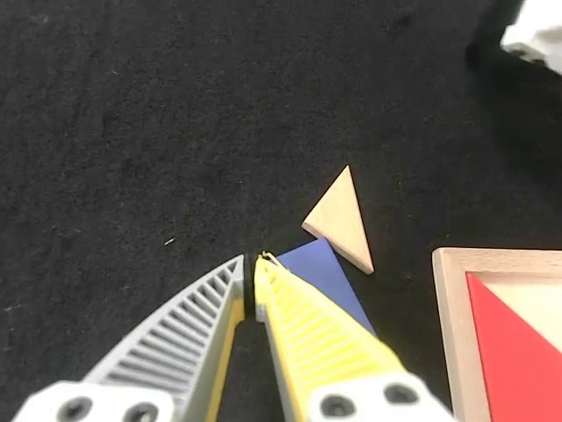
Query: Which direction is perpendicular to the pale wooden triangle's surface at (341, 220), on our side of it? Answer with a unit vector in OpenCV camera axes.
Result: x=0.11, y=-0.37, z=-0.92
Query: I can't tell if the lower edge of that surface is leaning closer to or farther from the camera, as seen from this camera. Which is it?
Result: closer
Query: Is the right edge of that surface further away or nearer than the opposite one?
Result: further away
